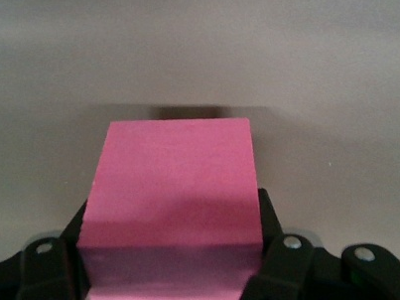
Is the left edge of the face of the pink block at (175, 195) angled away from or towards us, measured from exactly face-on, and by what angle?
Away from us by 7°

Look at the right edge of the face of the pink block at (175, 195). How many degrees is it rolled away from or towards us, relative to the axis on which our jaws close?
Towards us by 3°

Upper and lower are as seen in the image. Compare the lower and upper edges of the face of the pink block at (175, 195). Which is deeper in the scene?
The upper edge

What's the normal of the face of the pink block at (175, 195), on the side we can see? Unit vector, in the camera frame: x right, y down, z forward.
x=-0.06, y=-0.70, z=-0.71

